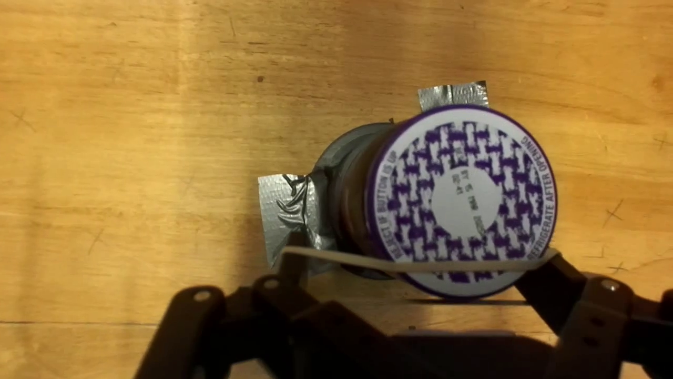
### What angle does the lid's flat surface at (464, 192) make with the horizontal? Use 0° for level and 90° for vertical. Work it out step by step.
Normal (right, down, forward): x=0.07, y=-0.01, z=-1.00
Up: x=0.09, y=-0.03, z=-1.00
Result: 2°.

